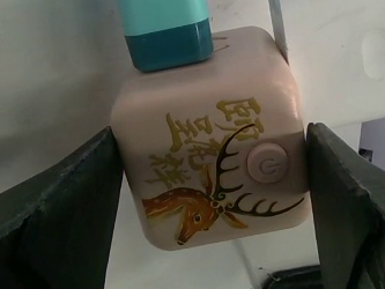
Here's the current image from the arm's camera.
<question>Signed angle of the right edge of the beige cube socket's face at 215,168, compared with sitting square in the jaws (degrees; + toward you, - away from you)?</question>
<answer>-3</answer>
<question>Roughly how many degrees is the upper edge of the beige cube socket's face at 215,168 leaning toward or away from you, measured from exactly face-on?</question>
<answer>Toward by 32 degrees.</answer>
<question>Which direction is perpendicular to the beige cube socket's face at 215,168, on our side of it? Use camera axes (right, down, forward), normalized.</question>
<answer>(-0.04, 0.48, -0.88)</answer>
